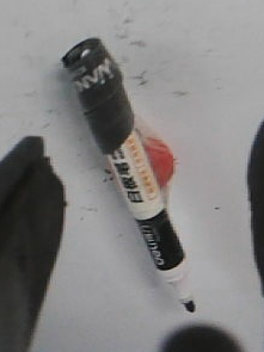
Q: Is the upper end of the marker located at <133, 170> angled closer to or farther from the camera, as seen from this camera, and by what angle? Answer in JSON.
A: {"direction": "closer", "degrees": 33}
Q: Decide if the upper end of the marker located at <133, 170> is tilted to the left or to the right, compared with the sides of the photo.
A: Left
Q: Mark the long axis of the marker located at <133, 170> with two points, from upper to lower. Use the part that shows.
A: <80, 42> and <191, 312>
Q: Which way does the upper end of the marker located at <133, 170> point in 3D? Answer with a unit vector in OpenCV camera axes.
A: (-0.34, -0.78, -0.53)
